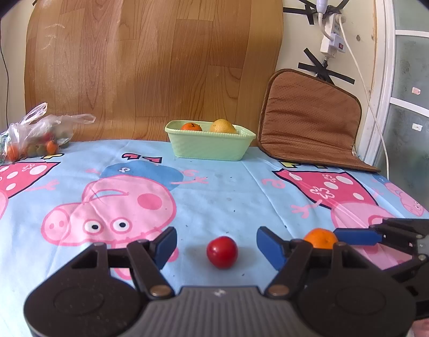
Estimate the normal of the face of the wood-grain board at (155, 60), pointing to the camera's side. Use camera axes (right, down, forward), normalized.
(0.09, 0.47, -0.88)
